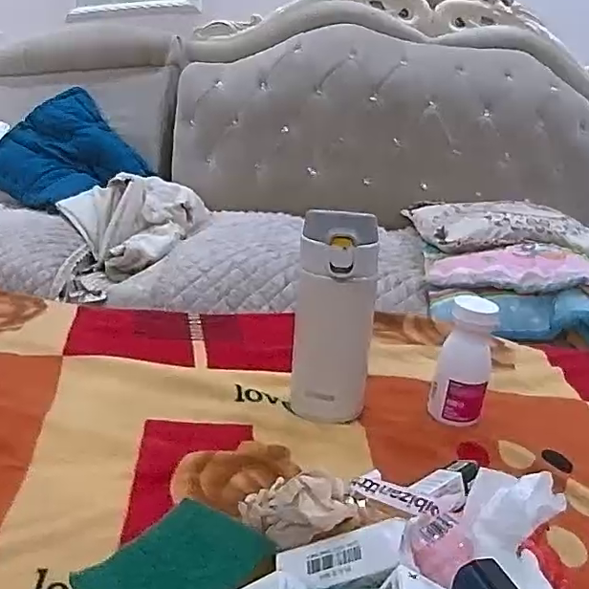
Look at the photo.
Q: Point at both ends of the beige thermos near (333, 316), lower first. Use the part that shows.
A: (327, 423) and (336, 210)
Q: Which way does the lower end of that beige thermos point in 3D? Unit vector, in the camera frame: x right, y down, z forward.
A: (-0.01, 0.94, 0.34)
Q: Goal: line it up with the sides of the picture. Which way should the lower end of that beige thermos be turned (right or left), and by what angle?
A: turn it 2 deg right
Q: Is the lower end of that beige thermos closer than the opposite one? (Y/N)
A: N
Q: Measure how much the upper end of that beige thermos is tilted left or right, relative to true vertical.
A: 4 deg left
